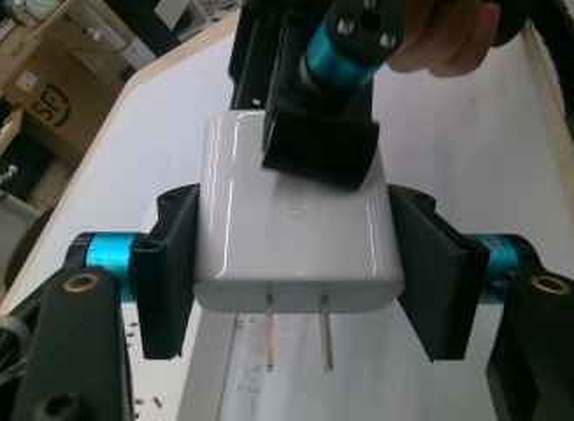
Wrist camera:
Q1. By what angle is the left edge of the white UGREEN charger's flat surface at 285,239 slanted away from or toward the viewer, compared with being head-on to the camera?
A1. 6 degrees toward

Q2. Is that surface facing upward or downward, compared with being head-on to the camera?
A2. Up

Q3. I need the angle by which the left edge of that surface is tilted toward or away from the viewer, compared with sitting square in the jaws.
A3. 1 degree toward

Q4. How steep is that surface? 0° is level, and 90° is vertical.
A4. 38 degrees

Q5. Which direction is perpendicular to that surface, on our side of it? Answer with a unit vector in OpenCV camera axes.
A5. [0.09, -0.42, -0.90]

